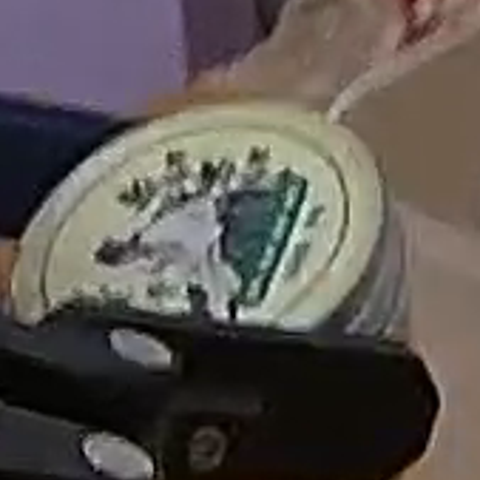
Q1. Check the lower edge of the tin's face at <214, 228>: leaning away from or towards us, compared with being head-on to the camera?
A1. towards

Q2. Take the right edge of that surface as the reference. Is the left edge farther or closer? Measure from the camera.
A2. farther

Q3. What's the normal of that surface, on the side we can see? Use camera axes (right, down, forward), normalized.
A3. x=-0.38, y=-0.65, z=-0.66

